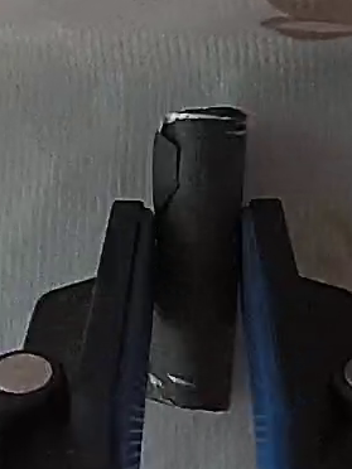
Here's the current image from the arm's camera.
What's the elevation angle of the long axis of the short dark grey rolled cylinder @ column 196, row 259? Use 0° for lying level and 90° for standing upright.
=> 10°
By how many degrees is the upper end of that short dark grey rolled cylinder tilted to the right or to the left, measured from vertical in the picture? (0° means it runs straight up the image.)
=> 0°
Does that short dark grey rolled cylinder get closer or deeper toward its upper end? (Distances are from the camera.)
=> closer
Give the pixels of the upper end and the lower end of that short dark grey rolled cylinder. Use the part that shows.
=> column 196, row 106 and column 195, row 411
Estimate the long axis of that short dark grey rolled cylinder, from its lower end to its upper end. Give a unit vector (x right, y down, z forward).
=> x=0.00, y=-0.99, z=-0.12
